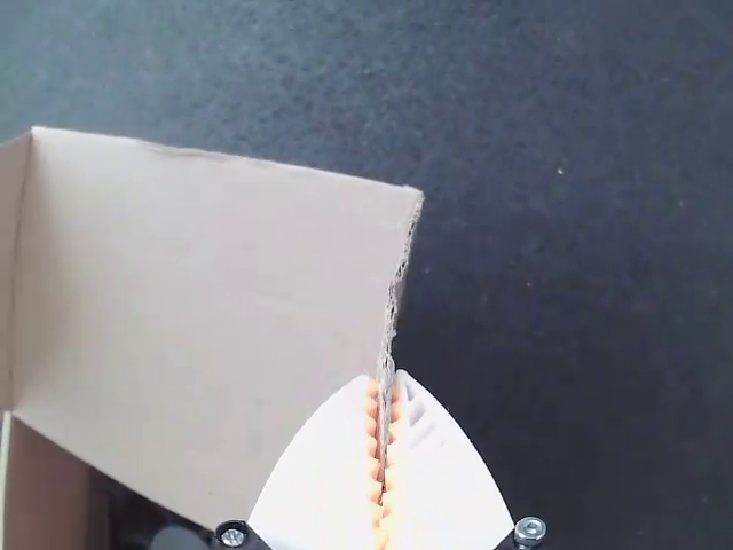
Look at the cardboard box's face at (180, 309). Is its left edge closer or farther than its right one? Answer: Farther
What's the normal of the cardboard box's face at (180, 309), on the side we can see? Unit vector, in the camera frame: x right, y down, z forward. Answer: x=-0.35, y=0.05, z=-0.93
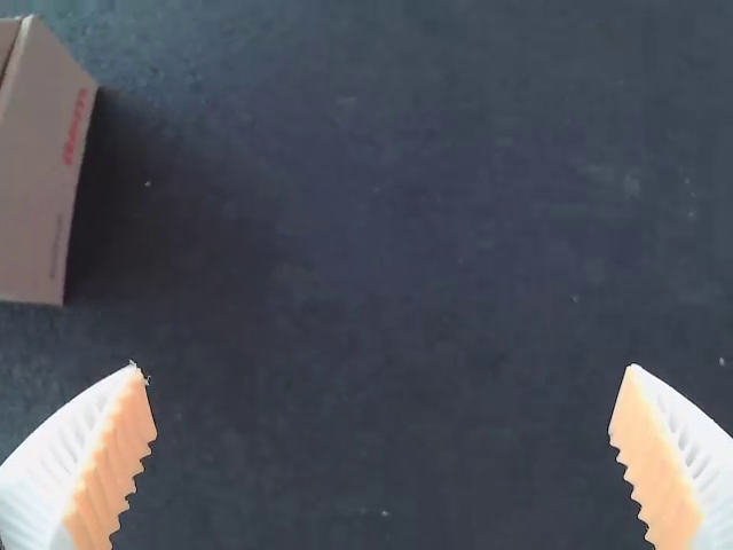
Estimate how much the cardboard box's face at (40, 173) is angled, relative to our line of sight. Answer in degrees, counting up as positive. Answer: 0
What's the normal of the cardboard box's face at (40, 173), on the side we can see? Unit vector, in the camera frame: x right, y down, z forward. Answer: x=1.00, y=0.05, z=-0.03
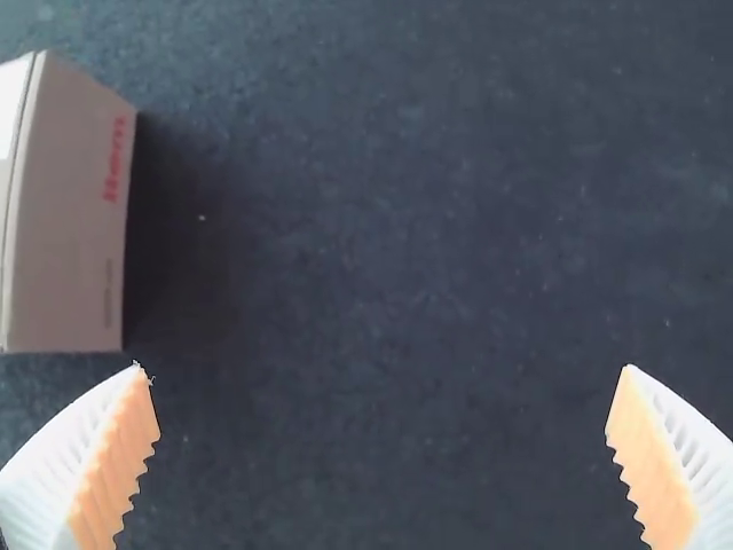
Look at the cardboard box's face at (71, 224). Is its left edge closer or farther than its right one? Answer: Closer
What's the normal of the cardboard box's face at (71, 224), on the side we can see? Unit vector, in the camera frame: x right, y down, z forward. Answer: x=0.98, y=-0.02, z=-0.18
